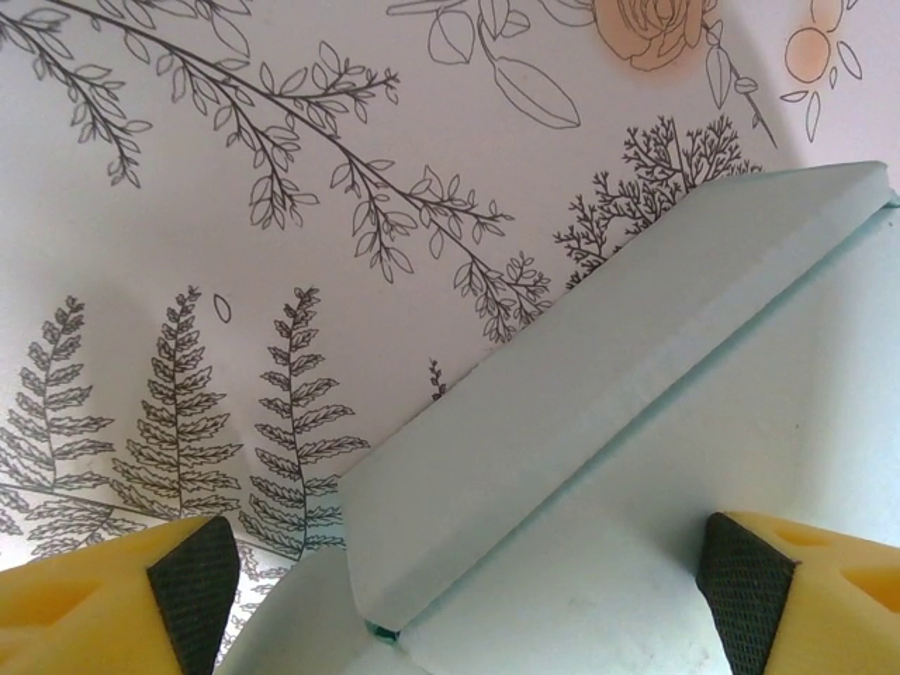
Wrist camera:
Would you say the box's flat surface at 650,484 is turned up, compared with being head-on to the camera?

no

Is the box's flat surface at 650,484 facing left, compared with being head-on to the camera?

no

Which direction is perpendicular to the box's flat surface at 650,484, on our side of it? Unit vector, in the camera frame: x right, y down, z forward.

[0.30, 0.23, -0.93]

